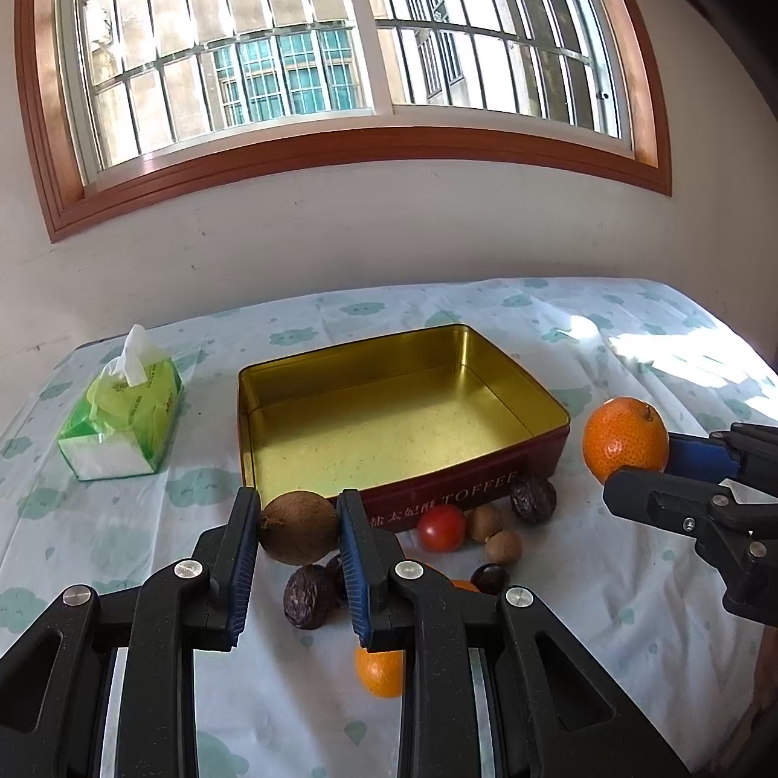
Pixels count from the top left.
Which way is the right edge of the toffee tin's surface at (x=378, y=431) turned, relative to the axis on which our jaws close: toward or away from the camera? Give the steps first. Normal (right, down, forward): x=-0.01, y=-0.82, z=-0.58
Line between the fingertips: x=0.97, y=0.01, z=0.26
Result: toward
